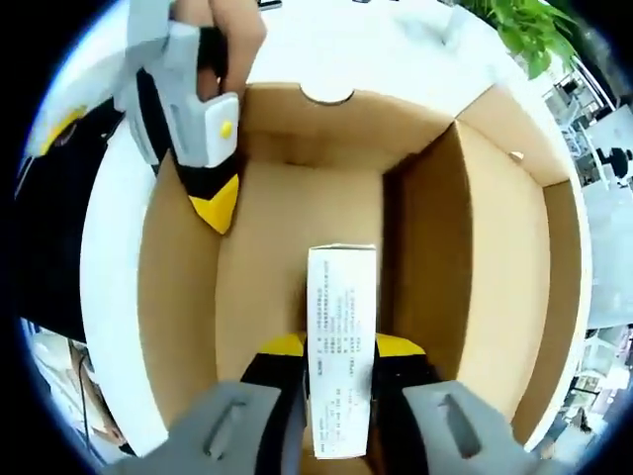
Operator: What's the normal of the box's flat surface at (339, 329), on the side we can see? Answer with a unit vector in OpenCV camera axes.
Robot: (-0.05, -0.20, -0.98)
